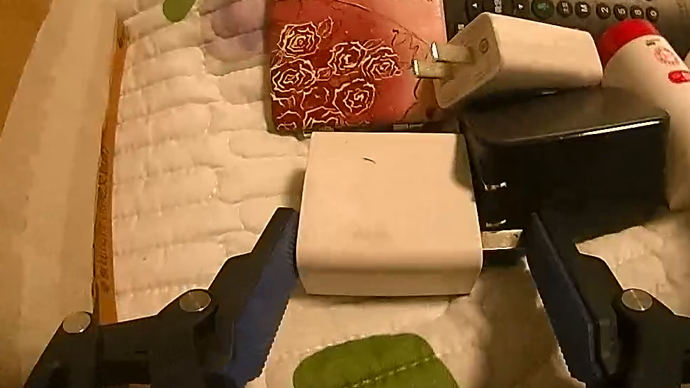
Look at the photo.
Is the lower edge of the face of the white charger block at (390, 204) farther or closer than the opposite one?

Closer

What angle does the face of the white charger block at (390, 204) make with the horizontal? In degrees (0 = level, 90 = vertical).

7°

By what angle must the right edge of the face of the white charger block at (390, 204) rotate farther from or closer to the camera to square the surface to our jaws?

Turn it closer to the camera by 1°

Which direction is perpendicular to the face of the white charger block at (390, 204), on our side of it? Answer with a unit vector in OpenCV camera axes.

[-0.10, -0.53, -0.84]

